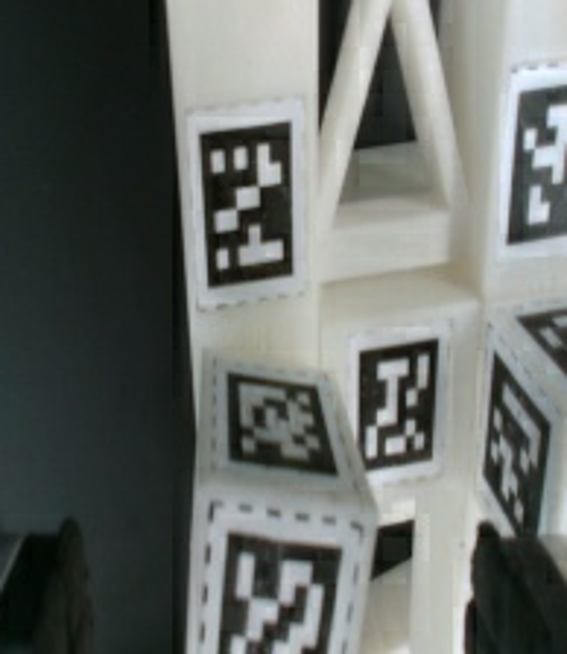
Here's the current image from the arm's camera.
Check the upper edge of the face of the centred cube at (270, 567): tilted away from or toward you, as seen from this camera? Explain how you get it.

Normal (right, down, forward): (0.12, 0.38, -0.92)
Result: toward me

